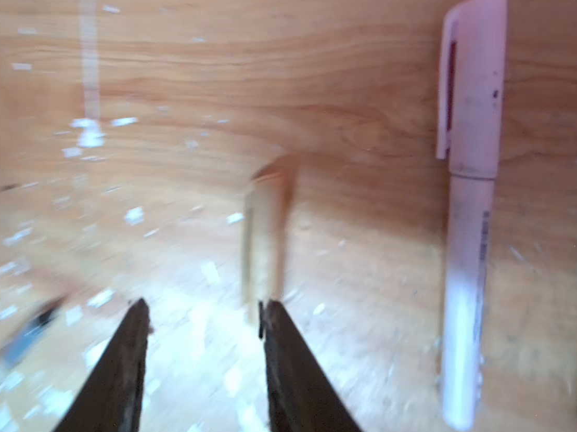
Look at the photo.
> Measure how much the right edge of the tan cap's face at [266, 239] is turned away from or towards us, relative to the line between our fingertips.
Towards us by 20 deg.
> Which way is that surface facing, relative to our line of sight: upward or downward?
Downward.
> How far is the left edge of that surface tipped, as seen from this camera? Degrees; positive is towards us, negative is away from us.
-11
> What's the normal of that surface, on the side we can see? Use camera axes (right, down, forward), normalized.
[-0.12, 0.24, -0.96]
